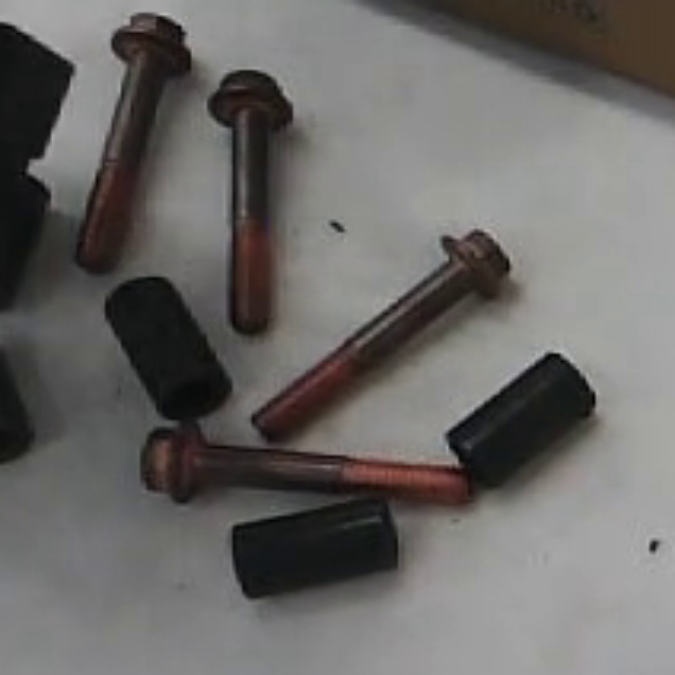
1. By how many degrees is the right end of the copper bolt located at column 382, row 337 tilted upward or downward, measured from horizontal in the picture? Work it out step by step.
Ends: right column 498, row 244; left column 261, row 433
Result: Up by 39 deg.
